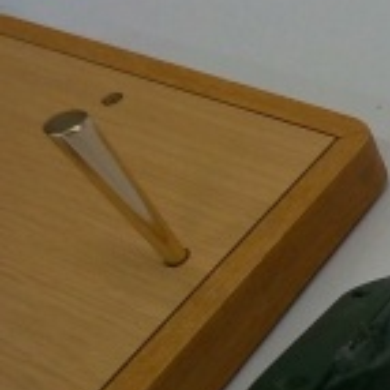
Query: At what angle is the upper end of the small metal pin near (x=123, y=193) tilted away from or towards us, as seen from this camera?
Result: towards by 37°
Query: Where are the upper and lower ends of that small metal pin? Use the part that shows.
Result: (x=56, y=115) and (x=182, y=262)
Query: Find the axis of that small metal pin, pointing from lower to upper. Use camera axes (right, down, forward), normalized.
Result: (-0.40, -0.68, -0.62)
